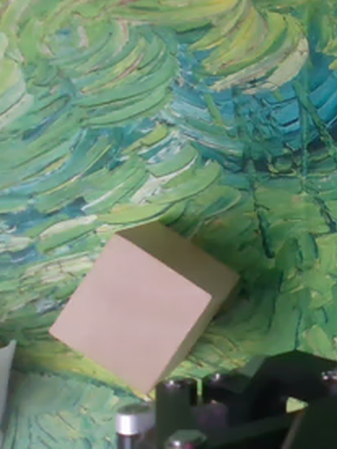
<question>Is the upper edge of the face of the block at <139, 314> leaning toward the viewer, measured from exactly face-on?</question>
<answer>Yes.</answer>
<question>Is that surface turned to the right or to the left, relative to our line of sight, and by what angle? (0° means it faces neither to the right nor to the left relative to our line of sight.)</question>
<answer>21° to the left.</answer>
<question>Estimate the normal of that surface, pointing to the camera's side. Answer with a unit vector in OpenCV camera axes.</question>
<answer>x=-0.32, y=0.11, z=-0.94</answer>
